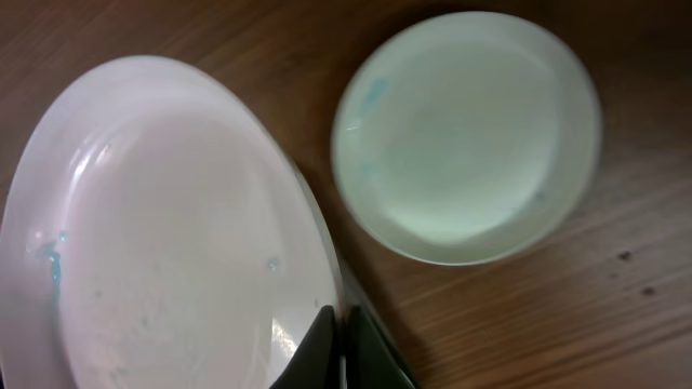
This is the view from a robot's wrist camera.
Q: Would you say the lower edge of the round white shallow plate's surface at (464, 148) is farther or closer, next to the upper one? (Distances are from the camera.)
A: farther
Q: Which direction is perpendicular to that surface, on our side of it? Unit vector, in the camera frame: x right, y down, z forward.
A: [-0.06, 0.34, -0.94]
